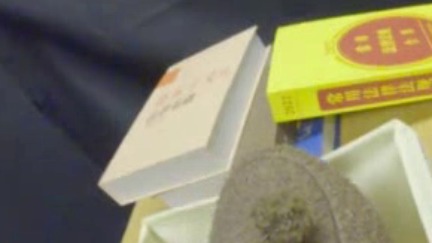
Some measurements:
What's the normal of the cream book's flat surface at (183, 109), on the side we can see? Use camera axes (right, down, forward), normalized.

(-0.56, -0.71, -0.42)

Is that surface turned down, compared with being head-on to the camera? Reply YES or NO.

NO

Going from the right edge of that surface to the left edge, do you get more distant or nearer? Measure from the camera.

More distant.

